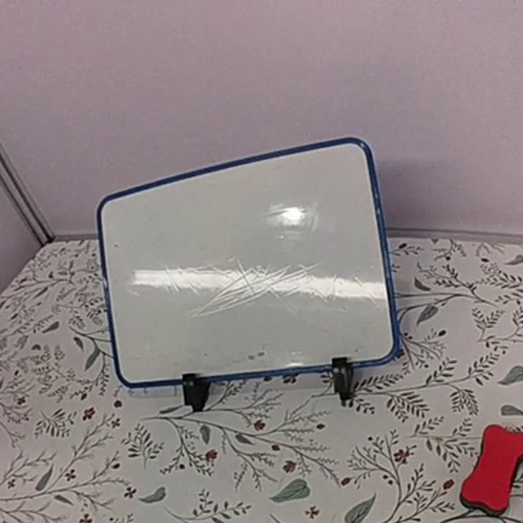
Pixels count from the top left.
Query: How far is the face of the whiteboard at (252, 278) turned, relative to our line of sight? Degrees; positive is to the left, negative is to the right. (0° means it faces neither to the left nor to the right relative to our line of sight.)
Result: 19
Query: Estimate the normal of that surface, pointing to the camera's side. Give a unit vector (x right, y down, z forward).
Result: x=-0.31, y=-0.05, z=-0.95
